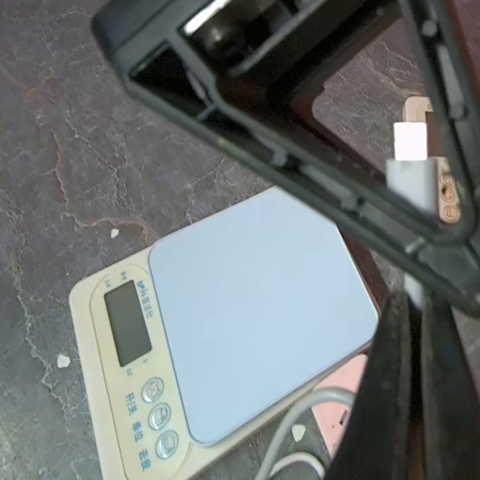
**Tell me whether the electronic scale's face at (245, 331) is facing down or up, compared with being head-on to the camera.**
Up.

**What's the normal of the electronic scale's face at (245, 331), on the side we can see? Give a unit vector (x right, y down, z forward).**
x=-0.12, y=-0.36, z=-0.92

